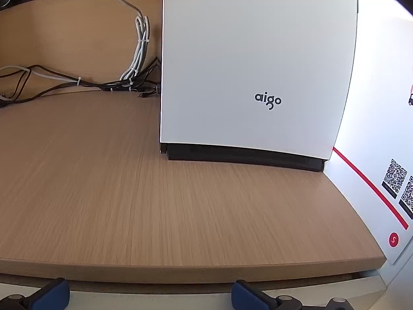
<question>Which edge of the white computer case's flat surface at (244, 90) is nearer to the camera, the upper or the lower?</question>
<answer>Upper</answer>
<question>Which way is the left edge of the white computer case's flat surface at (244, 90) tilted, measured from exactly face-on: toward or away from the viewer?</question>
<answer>Toward</answer>
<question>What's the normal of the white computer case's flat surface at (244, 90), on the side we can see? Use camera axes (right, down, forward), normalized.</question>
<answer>(0.19, 0.40, -0.90)</answer>
